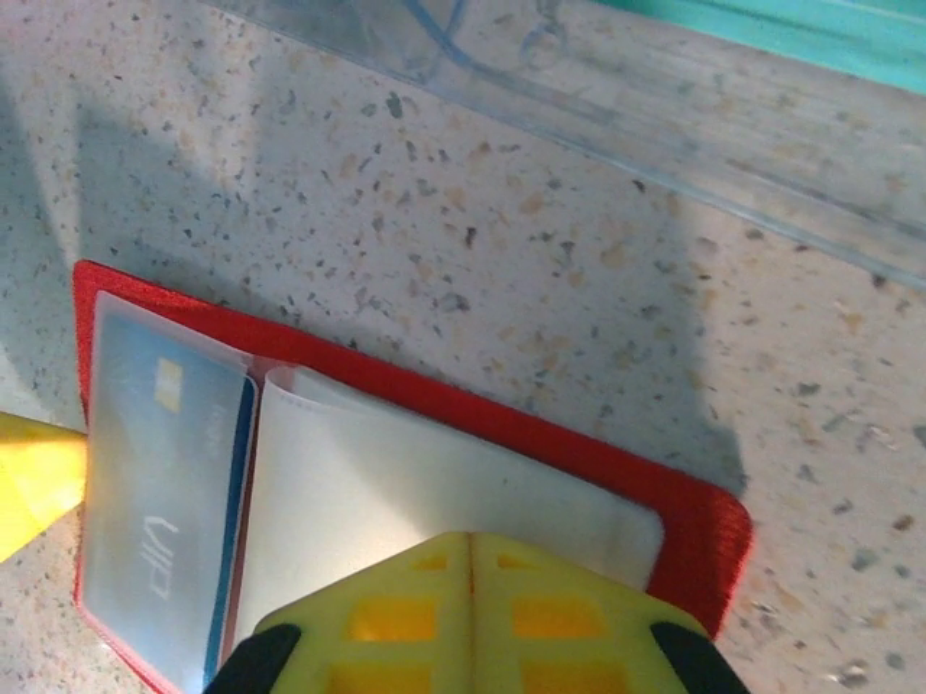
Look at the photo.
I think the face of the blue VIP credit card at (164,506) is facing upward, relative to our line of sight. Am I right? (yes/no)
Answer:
no
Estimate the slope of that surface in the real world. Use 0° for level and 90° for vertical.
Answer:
1°
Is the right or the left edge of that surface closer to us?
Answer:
the right edge
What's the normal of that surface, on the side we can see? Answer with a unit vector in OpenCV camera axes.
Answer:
[-0.49, 0.08, -0.87]
